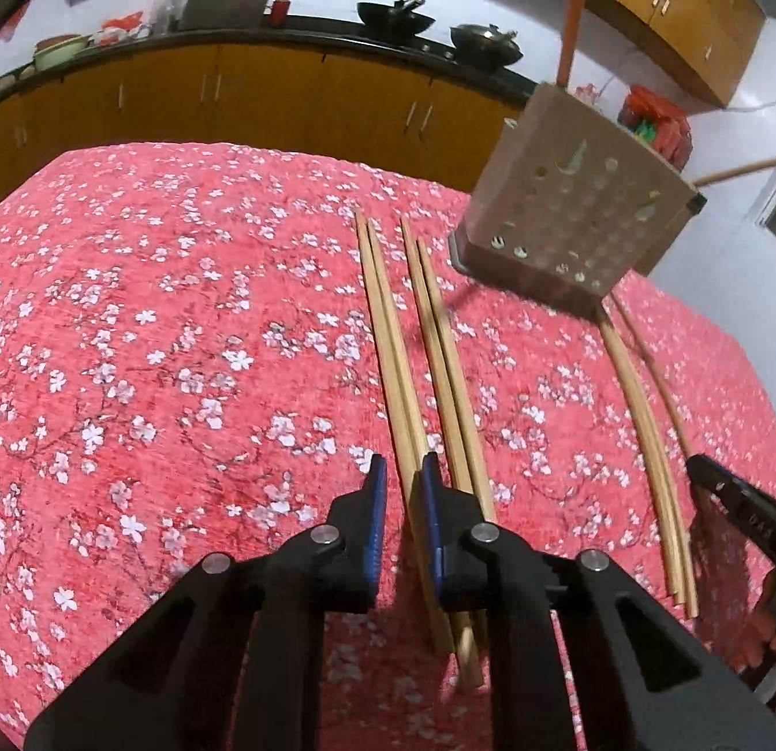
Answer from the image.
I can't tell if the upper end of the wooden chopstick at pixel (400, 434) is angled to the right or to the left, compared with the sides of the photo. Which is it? Left
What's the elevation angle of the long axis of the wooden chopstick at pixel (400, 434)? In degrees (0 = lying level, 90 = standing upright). 0 degrees
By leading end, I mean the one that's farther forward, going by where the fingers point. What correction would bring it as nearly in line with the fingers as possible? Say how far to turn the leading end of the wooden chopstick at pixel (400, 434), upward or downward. Turn it 40 degrees down
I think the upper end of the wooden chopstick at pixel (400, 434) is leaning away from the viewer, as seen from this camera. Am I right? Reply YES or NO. YES
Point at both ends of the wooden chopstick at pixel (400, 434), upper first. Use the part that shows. (361, 210) and (442, 655)
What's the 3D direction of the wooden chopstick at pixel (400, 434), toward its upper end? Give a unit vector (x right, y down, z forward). x=-0.14, y=-0.81, z=0.57
